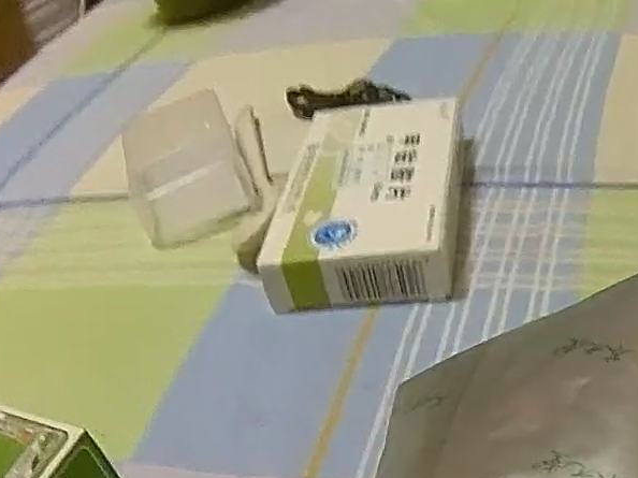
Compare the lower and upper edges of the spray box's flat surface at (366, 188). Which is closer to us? Lower
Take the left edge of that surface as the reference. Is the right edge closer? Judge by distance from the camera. Yes
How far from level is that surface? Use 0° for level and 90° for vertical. 1°
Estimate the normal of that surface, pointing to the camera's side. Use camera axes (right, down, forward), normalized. (-0.23, -0.79, -0.57)
